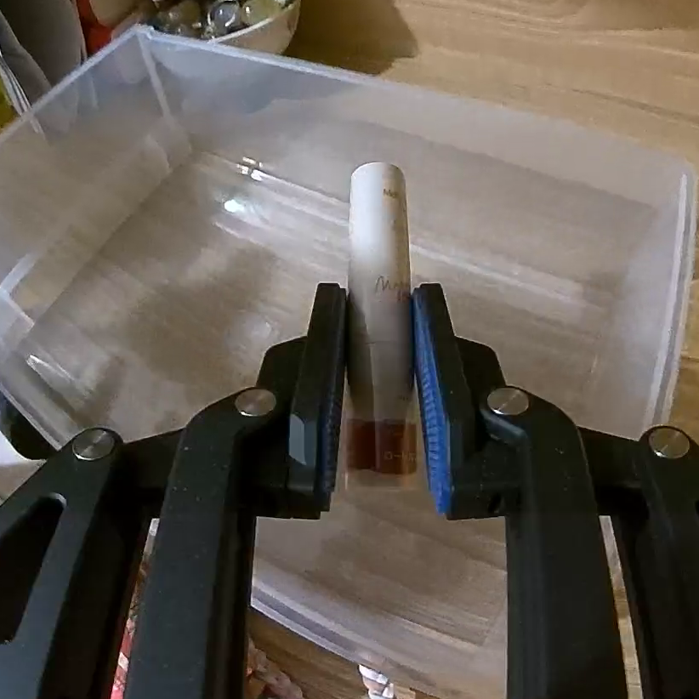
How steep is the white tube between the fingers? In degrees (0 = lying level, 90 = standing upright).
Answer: 7 deg
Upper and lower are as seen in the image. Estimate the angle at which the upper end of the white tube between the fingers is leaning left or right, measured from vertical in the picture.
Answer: 1 deg left
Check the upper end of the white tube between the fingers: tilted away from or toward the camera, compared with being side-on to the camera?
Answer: Away from the camera
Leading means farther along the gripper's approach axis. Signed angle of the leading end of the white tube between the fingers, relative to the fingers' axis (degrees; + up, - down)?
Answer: 37
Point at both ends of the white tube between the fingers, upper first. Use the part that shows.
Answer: (377,162) and (385,485)
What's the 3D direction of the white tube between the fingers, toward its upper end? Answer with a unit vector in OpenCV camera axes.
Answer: (0.01, -0.94, 0.33)
